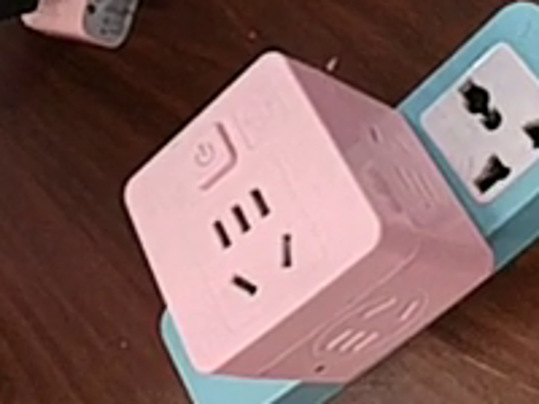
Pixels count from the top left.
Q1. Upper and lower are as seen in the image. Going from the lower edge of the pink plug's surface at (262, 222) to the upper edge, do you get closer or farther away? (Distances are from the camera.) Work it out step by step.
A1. Normal (right, down, forward): (-0.58, -0.18, -0.79)
Result: farther away

